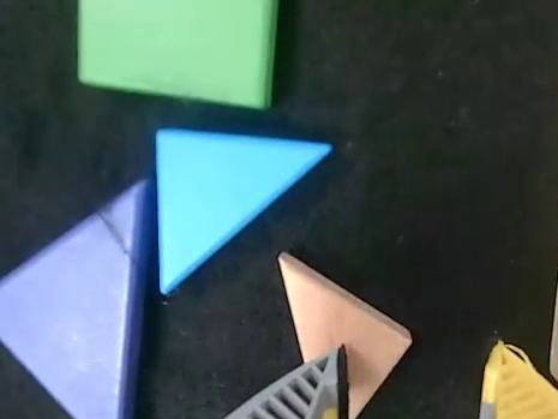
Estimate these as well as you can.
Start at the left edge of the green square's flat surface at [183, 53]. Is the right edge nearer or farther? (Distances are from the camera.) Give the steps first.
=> Normal (right, down, forward): [-0.15, 0.14, -0.98]
Result: Nearer
